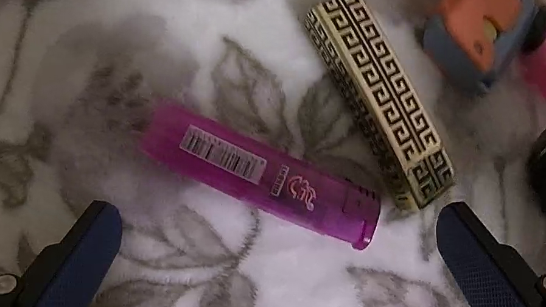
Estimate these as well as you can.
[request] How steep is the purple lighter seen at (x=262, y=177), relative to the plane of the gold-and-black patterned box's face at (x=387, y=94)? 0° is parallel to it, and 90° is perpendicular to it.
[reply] 0°
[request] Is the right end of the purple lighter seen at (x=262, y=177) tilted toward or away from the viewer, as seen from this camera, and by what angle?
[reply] Away by 7°
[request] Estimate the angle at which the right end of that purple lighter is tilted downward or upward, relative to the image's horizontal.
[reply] Down by 24°
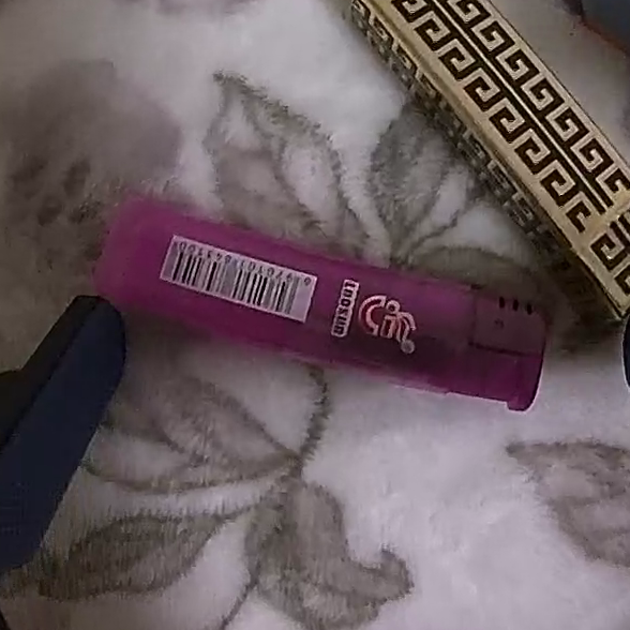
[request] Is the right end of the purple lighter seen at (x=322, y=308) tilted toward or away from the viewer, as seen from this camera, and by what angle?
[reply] Toward by 2°
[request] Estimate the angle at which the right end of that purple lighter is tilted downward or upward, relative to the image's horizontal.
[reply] Down by 14°
